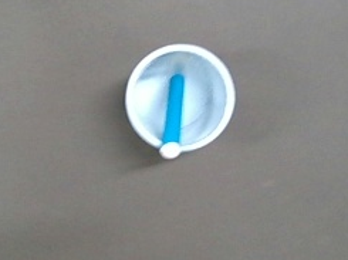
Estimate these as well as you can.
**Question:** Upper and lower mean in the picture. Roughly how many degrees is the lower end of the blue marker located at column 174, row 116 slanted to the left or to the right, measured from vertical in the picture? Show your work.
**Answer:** Ends: lower column 169, row 158; upper column 178, row 73
Result: Left by 6 degrees

